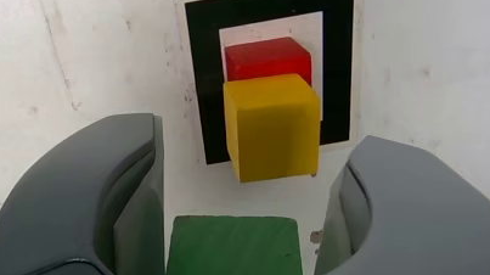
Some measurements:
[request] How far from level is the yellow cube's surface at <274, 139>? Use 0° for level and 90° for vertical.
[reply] 0 degrees.
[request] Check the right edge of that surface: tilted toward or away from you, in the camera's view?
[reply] Away from me.
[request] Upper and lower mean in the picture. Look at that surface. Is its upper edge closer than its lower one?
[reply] Yes.
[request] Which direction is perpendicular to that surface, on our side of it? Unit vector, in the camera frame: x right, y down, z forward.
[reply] [0.20, 0.41, -0.89]
